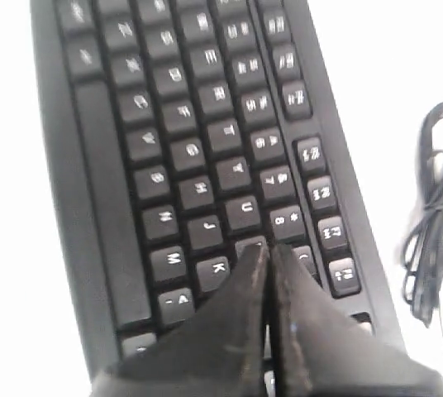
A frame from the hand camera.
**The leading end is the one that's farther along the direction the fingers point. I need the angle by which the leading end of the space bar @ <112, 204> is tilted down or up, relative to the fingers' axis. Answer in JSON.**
{"direction": "up", "degrees": 60}

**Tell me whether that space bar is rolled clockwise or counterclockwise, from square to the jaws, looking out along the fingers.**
Counterclockwise.

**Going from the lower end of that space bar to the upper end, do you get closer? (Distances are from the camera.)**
No.

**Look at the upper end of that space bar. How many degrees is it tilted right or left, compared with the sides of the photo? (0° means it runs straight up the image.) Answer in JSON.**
{"direction": "left", "degrees": 10}

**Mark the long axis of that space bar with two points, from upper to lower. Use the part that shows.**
<89, 82> and <133, 324>

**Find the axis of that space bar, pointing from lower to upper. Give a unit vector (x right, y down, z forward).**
x=-0.21, y=-0.97, z=0.13

